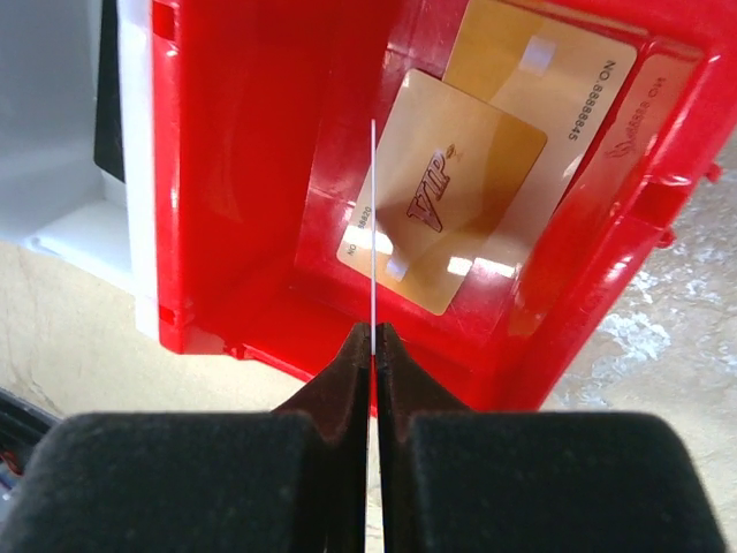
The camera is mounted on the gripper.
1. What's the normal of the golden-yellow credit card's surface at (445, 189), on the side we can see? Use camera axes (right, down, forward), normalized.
(-0.35, 0.43, -0.83)
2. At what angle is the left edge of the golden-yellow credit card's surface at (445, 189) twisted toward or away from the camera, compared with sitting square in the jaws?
away by 20°
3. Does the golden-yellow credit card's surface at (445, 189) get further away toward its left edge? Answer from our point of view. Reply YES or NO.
YES
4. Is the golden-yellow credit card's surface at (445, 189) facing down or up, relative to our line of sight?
down
